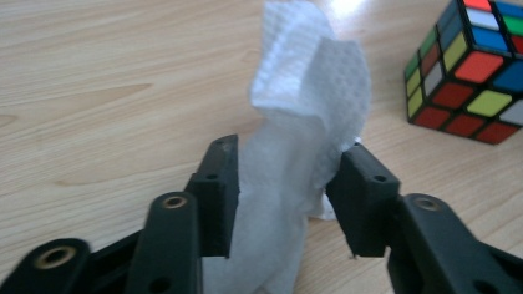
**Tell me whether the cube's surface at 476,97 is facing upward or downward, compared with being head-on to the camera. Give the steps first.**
Normal (right, down, forward): [-0.30, 0.76, -0.57]
Result: downward

